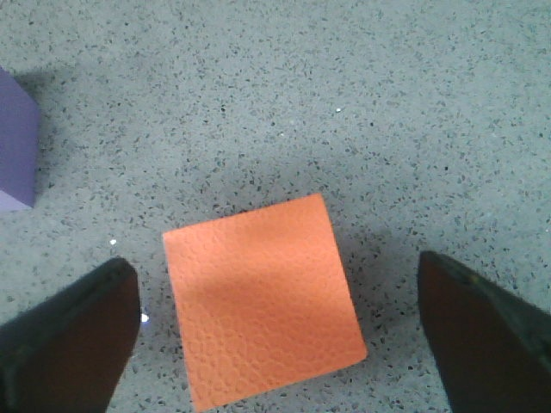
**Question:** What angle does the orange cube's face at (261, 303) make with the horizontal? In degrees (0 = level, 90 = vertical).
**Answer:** 0 deg

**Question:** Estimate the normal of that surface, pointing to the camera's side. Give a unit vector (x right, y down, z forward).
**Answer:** x=0.02, y=-0.30, z=-0.95

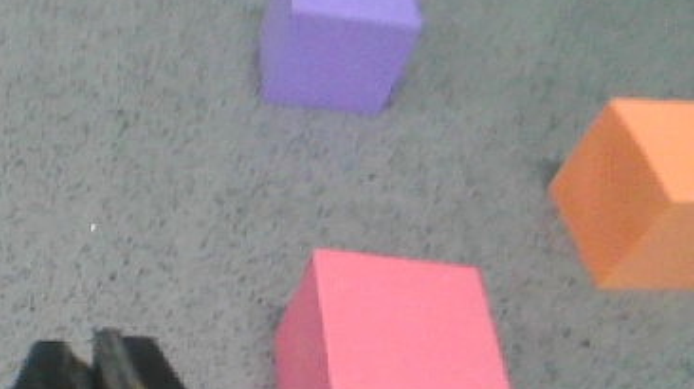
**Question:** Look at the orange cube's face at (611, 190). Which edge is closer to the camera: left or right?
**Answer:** right

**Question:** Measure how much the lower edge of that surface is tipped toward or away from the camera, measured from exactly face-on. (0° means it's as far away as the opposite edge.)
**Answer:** away by 1 deg

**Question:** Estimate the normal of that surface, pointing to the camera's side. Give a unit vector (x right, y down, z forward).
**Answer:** x=-0.93, y=0.01, z=-0.36

